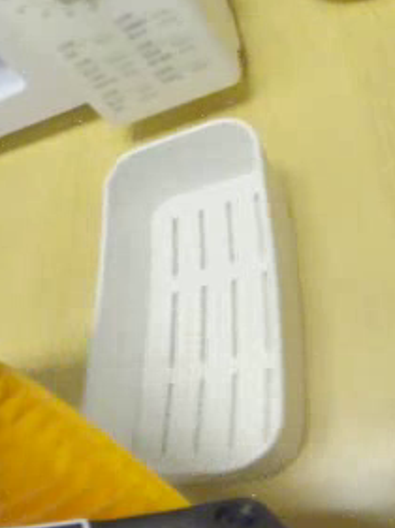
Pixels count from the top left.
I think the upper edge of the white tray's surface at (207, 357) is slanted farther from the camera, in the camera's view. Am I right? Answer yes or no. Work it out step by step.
Normal (right, down, forward): (-0.36, -0.42, -0.83)
Result: yes
